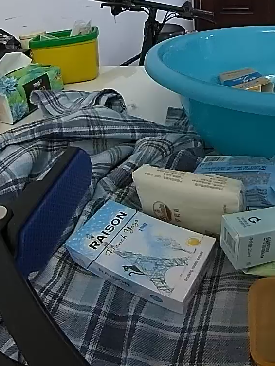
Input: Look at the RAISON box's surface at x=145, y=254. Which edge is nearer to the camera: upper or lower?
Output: Lower.
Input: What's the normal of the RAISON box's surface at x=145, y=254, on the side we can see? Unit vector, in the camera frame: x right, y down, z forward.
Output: (-0.09, -0.75, -0.66)
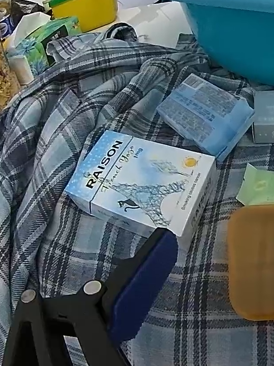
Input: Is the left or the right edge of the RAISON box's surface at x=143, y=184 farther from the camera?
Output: Left.
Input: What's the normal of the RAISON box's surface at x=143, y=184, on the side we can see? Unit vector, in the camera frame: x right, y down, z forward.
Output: (-0.29, -0.58, -0.76)
